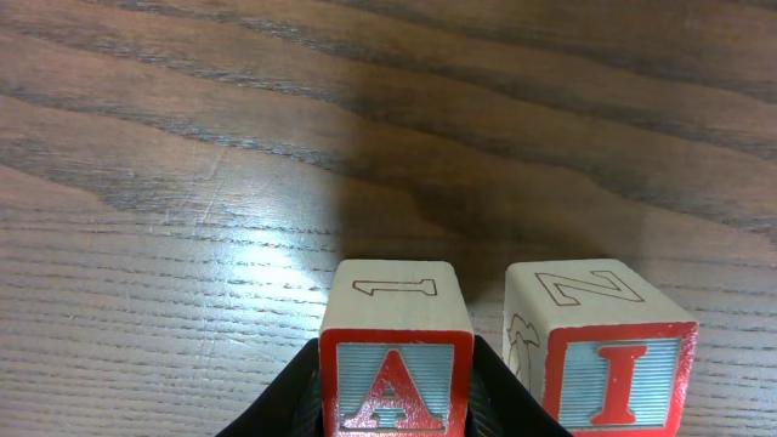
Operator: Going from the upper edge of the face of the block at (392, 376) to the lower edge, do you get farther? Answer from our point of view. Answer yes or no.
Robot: yes
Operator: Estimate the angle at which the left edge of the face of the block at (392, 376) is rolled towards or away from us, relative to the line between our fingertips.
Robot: 0°
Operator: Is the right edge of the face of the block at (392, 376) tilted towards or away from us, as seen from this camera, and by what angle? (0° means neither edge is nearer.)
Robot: 0°
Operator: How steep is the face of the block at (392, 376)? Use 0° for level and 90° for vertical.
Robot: 4°
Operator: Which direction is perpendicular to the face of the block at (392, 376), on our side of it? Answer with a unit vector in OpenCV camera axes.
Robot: x=-0.01, y=0.23, z=-0.97
